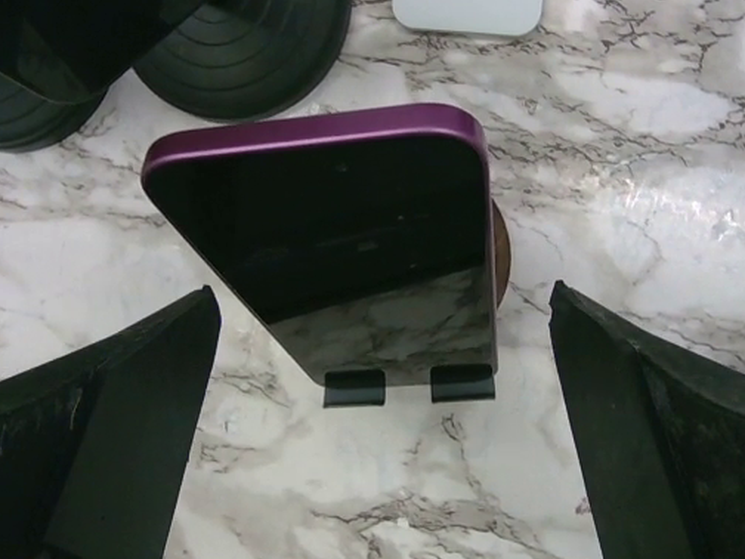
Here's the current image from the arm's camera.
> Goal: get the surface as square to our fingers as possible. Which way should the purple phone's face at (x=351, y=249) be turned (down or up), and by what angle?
turn it up by 8°
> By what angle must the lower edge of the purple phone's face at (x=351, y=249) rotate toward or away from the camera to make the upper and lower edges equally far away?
turn it toward the camera by 60°
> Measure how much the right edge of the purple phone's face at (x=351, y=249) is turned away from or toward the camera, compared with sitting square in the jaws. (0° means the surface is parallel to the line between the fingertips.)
away by 1°
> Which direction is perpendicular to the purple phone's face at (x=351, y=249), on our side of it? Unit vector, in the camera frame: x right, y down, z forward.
x=0.00, y=0.89, z=-0.46
